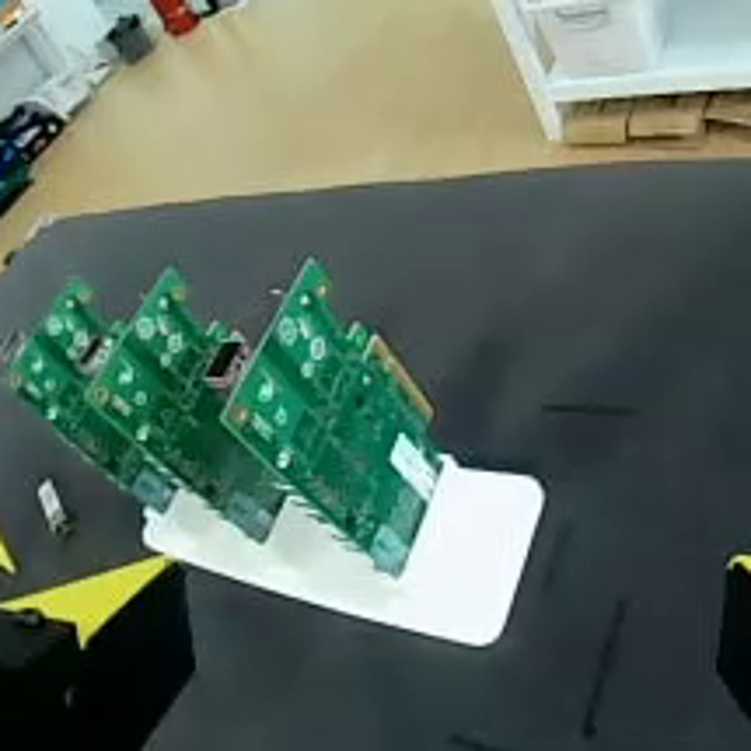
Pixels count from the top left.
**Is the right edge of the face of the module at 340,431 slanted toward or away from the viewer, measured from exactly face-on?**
Away.

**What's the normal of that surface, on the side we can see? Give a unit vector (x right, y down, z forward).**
(0.79, 0.05, -0.61)

